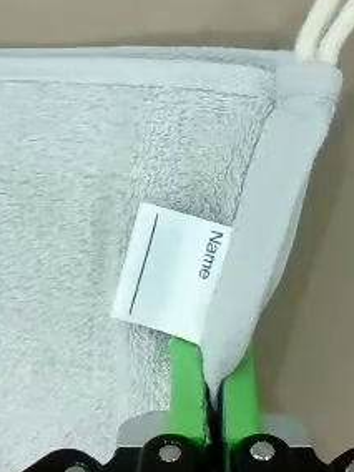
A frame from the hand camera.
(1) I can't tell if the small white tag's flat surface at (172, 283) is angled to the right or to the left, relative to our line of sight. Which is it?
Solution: left
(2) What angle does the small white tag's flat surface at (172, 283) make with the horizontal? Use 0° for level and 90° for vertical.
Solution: 32 degrees
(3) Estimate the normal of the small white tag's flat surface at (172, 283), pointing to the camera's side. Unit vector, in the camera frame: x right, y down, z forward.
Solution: [-0.45, -0.20, -0.87]
